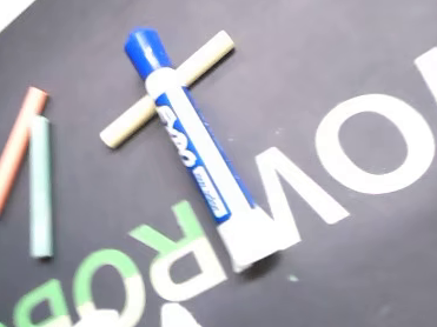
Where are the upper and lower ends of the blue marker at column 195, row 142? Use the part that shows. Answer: column 134, row 30 and column 261, row 260
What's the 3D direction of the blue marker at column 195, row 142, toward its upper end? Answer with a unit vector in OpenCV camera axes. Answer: x=-0.47, y=-0.86, z=0.21
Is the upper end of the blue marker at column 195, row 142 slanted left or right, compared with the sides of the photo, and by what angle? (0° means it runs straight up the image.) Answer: 29° left.
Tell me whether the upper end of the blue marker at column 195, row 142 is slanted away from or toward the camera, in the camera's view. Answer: Away from the camera.
